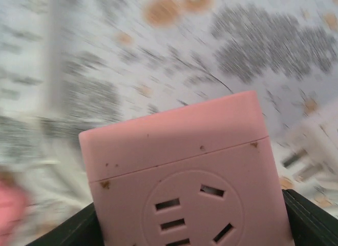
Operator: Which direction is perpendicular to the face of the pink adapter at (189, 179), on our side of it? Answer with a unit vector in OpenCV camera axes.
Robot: x=-0.09, y=0.00, z=-1.00
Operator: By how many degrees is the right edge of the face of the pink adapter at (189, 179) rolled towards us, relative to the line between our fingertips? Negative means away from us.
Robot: -4
